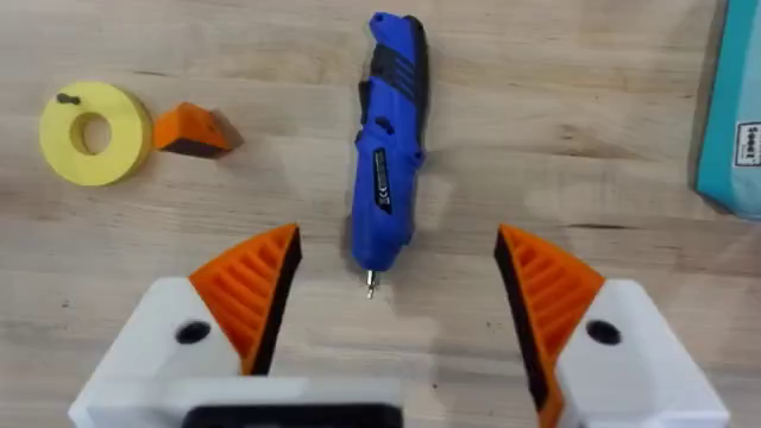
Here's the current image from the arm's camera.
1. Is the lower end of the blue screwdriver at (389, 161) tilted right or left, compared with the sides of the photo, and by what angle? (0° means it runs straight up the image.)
5 degrees left
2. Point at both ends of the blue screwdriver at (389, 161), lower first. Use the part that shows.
(377, 298) and (402, 14)
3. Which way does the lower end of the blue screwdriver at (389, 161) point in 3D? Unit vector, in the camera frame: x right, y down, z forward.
[-0.09, 1.00, 0.02]
